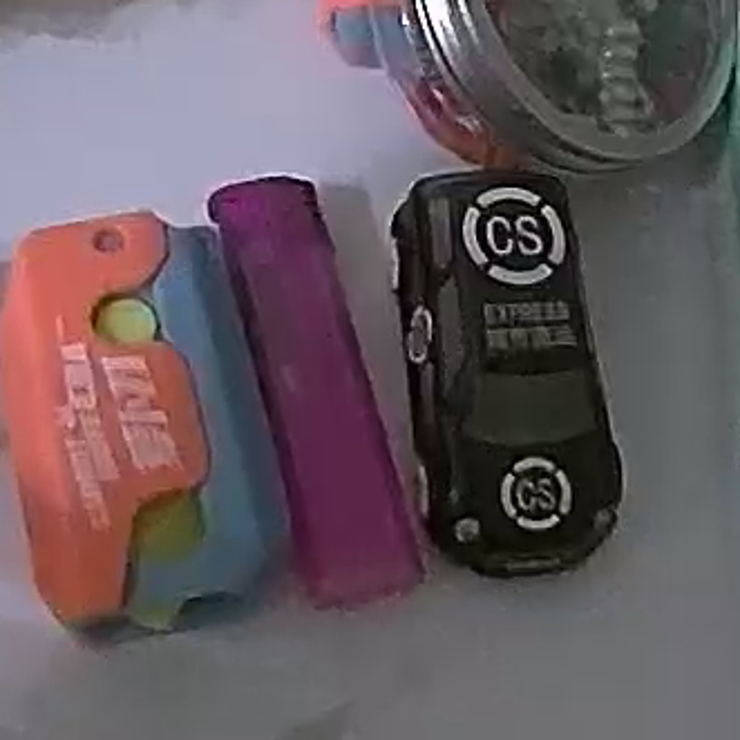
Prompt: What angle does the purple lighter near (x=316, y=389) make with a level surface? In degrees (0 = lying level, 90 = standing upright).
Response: 2 degrees.

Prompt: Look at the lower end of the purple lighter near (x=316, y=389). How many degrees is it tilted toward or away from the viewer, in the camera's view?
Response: Toward the viewer by 23 degrees.

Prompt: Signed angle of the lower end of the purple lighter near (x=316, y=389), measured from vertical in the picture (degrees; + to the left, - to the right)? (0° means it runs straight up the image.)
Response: -14

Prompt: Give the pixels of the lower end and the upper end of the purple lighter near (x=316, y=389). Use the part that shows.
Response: (x=368, y=602) and (x=263, y=176)

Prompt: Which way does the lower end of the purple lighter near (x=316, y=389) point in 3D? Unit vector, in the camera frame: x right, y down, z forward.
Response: [0.24, 0.89, -0.39]

